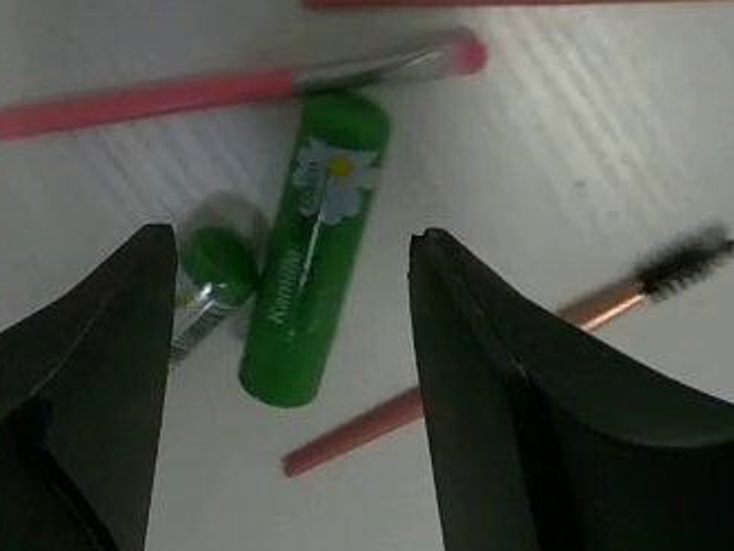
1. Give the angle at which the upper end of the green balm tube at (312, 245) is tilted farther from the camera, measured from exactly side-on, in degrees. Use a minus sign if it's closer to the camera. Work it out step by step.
Ends: upper (350, 93); lower (273, 404)
Axis, lower to upper (right, down, forward): (0.24, -0.85, -0.46)
Result: -27
